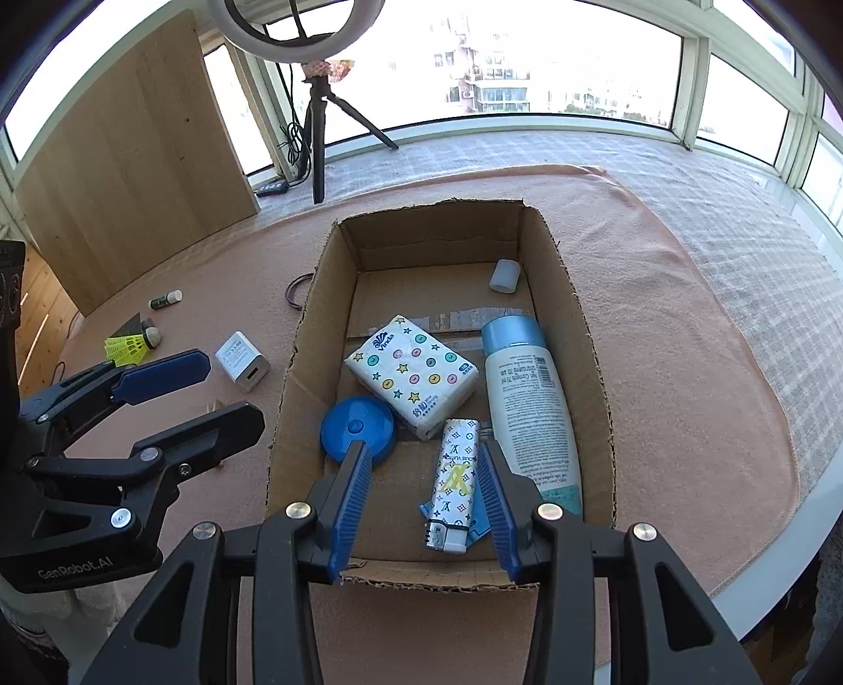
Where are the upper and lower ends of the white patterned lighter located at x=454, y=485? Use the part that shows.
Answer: x=461, y=418 and x=445, y=552
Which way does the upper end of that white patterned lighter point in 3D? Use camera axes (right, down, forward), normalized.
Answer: (0.15, -0.74, 0.66)
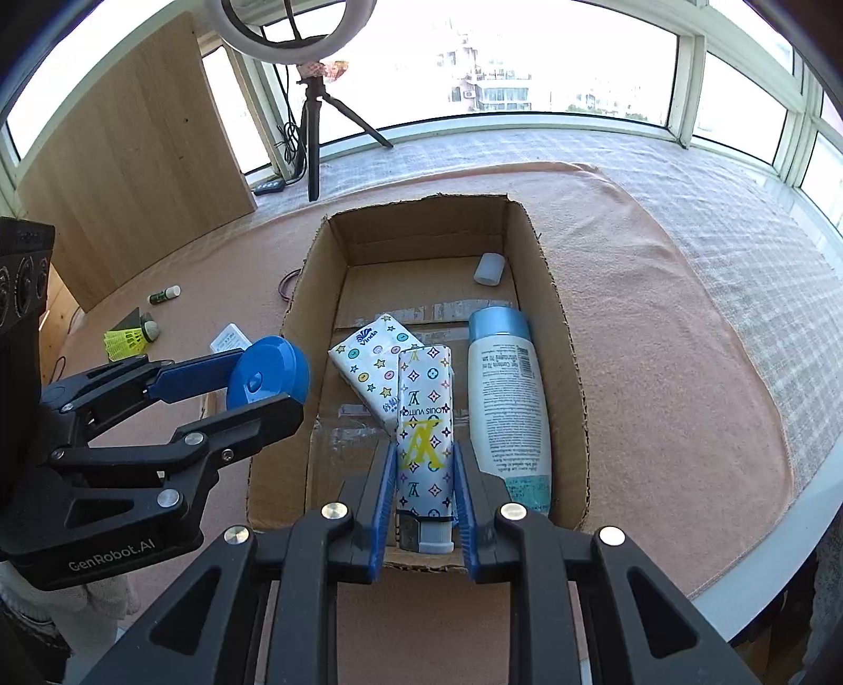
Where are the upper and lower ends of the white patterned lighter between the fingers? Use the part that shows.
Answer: x=427, y=345 and x=422, y=553
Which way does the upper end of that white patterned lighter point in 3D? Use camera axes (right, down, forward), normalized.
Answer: (0.03, -0.89, 0.45)
